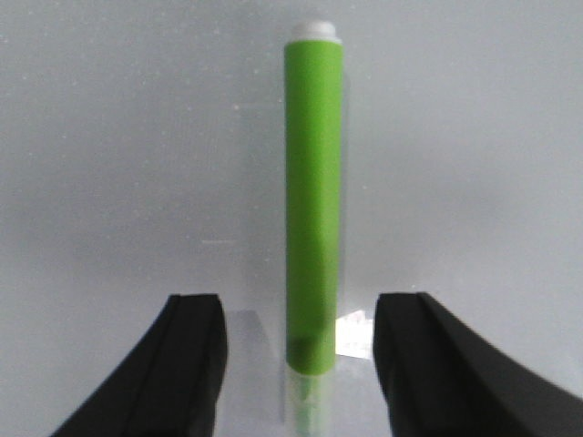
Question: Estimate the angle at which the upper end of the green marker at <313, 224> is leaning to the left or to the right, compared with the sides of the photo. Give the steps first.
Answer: Ends: upper <315, 21>; lower <310, 436>
Result: 1 deg to the right

